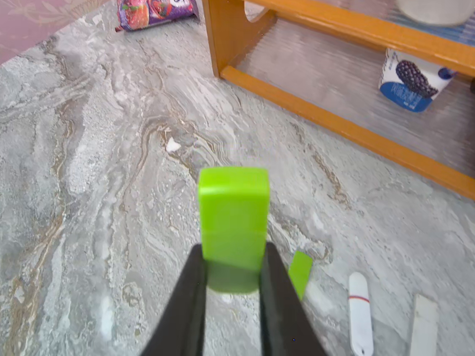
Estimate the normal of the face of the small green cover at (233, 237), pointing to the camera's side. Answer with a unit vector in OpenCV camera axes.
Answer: x=-0.05, y=0.65, z=-0.76
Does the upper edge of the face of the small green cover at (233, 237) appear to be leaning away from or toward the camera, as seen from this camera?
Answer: toward the camera
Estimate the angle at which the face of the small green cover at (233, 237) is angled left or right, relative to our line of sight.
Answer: 6 degrees left
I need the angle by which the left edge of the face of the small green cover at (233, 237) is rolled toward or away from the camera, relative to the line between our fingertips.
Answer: 4 degrees away from the camera
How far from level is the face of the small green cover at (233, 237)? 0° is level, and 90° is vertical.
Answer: 68 degrees
